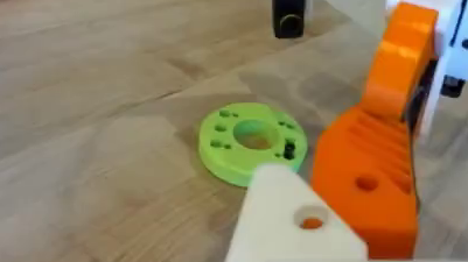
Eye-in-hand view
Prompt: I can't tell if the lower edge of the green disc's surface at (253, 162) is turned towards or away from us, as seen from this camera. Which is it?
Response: towards us

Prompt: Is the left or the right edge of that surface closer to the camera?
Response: the left edge

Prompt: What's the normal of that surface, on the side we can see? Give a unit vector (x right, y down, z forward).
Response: [0.12, -0.73, -0.67]

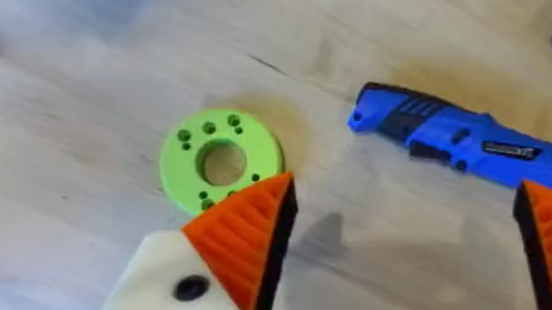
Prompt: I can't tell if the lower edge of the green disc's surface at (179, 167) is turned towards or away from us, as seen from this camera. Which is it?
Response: towards us

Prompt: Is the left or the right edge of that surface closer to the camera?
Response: the right edge

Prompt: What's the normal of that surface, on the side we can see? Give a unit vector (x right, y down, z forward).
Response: [-0.10, -0.19, -0.98]

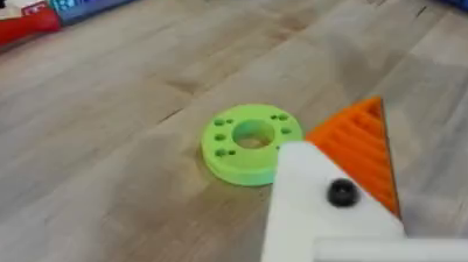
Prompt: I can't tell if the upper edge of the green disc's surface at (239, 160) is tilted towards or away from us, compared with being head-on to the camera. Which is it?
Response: away from us

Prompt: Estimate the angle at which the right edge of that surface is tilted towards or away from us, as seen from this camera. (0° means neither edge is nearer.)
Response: 5° towards us

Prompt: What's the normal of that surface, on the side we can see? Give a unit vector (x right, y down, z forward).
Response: [-0.06, -0.73, -0.68]

